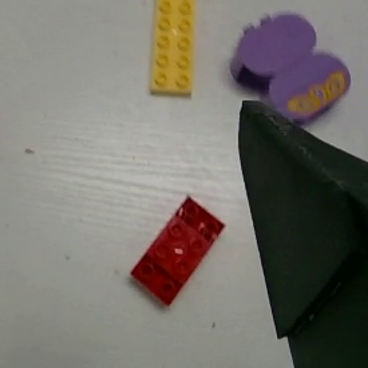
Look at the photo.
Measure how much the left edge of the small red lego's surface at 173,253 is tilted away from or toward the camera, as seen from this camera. 5 degrees toward.
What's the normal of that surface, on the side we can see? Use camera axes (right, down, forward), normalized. [0.11, -0.17, -0.98]
